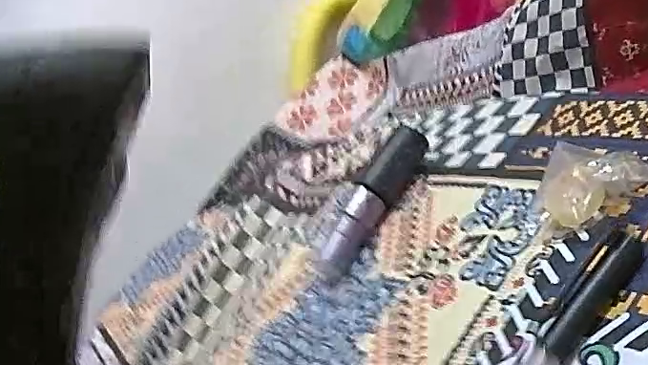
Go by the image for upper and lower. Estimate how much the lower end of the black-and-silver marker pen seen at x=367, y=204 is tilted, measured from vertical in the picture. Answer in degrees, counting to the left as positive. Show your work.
Ends: lower x=321, y=280; upper x=417, y=131
Result: 33
